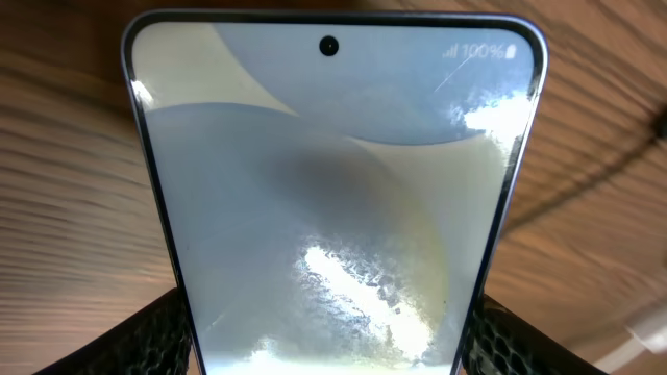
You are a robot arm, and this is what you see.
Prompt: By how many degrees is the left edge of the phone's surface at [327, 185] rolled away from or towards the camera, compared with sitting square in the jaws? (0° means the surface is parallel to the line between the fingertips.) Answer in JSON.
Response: {"direction": "none", "degrees": 0}

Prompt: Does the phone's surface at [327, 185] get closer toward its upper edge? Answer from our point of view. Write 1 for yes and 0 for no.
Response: 1

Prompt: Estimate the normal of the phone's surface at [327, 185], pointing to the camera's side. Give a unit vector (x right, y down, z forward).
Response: x=0.00, y=0.43, z=-0.90

